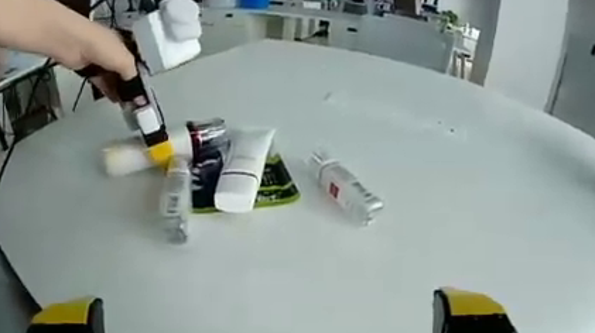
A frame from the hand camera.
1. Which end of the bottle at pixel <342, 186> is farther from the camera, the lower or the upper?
upper
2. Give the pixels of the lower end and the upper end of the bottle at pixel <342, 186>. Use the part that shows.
<372, 218> and <312, 155>
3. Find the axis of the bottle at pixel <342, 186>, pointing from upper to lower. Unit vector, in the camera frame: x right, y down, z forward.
[0.47, 0.55, -0.69]
